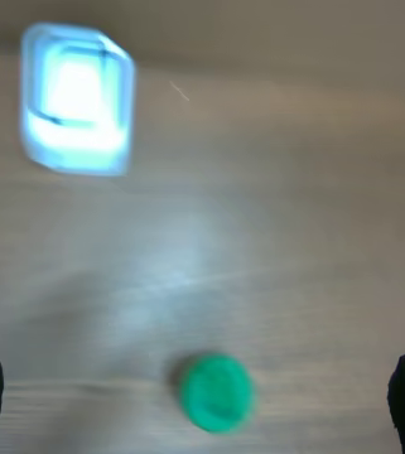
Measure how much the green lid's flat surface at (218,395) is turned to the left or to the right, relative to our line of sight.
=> 16° right
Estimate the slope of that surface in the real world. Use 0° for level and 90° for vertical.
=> 1°
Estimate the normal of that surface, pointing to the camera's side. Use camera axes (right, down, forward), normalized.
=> x=0.24, y=-0.22, z=-0.94
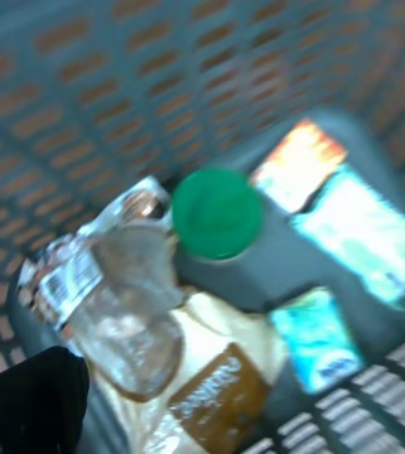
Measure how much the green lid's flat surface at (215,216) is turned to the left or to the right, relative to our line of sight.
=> 0°
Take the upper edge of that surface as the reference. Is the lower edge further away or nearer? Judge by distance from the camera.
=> Nearer
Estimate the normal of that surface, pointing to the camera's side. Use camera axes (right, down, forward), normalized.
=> x=-0.03, y=-0.13, z=-0.99
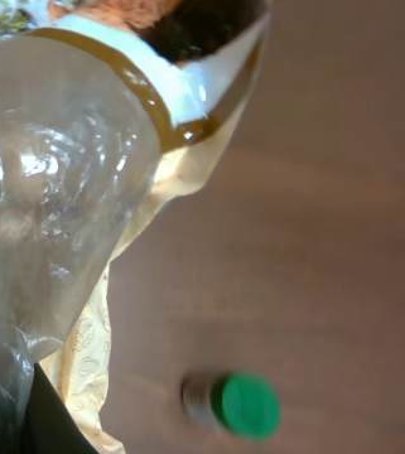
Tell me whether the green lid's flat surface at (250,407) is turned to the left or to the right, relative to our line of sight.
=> Right
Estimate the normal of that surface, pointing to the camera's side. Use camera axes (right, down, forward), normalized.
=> x=0.50, y=-0.33, z=-0.80
